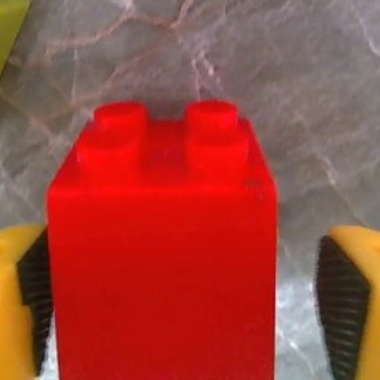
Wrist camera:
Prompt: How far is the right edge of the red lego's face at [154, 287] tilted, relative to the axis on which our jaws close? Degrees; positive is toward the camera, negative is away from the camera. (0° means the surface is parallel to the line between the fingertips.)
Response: -1

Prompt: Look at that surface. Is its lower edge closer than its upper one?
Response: no

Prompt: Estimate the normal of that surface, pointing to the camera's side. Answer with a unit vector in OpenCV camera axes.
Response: x=0.01, y=0.39, z=-0.92

